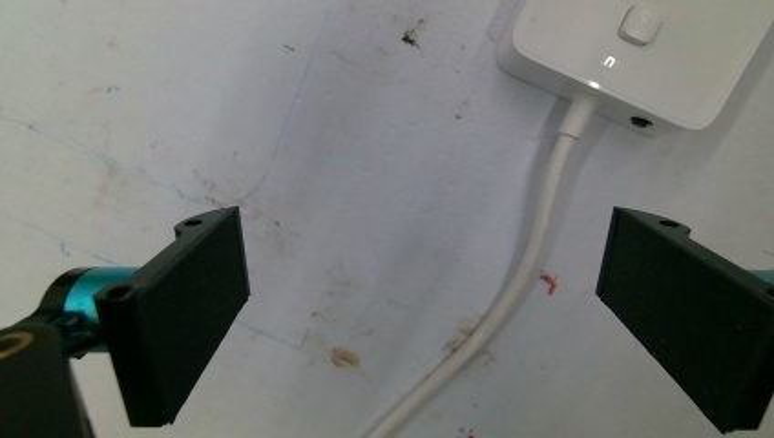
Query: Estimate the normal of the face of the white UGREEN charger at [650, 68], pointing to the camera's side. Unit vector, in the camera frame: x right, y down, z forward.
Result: x=-0.08, y=0.14, z=-0.99
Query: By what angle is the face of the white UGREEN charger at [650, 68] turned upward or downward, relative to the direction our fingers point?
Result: 10 deg up
